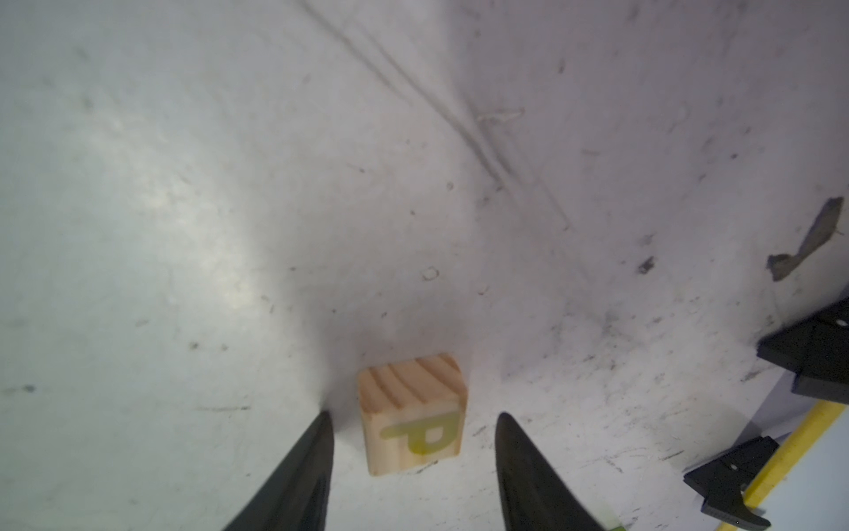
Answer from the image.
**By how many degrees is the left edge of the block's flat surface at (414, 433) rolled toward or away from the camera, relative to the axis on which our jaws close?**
Toward by 13 deg

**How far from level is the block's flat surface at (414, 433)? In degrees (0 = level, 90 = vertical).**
2 deg

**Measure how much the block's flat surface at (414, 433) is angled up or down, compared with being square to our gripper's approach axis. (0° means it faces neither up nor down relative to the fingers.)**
Down by 3 deg

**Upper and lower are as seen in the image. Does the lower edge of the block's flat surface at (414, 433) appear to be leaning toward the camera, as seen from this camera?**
No

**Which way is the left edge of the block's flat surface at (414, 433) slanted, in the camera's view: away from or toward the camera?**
Toward

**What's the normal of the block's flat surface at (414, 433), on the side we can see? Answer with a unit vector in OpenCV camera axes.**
(0.24, 0.50, -0.83)

